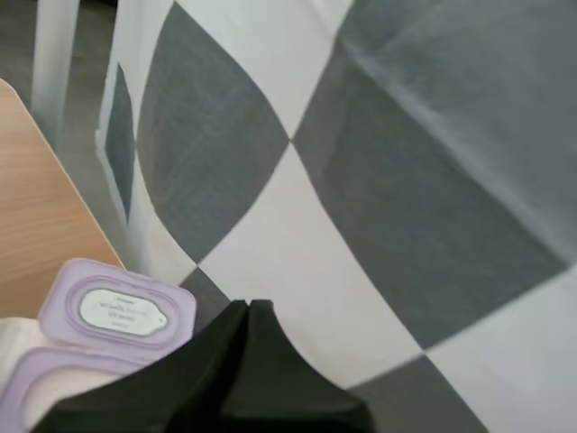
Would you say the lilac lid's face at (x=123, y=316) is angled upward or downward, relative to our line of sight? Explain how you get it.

Normal (right, down, forward): (0.57, -0.68, -0.47)
Result: Up

